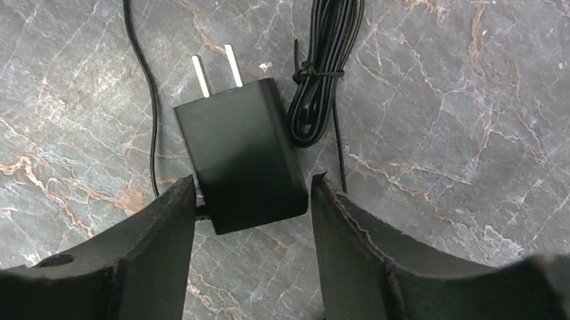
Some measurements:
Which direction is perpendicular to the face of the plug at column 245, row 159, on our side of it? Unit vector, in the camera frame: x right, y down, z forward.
x=0.07, y=0.17, z=-0.98
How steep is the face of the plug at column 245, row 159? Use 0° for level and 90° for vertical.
3°
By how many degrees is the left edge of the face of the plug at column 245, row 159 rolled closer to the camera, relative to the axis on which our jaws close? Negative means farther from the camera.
0
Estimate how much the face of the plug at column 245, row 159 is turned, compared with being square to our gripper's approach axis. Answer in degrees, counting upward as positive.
44
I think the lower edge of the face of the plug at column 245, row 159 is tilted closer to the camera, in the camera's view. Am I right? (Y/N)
N
